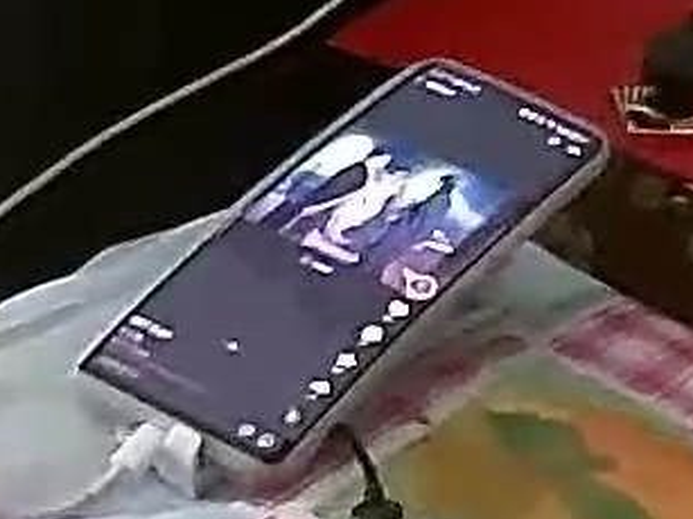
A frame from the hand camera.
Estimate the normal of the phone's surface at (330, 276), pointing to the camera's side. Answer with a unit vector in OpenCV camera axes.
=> (0.01, -0.69, -0.72)
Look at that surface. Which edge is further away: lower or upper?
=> Upper
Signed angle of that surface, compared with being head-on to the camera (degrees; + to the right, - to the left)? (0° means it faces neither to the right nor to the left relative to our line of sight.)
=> 0
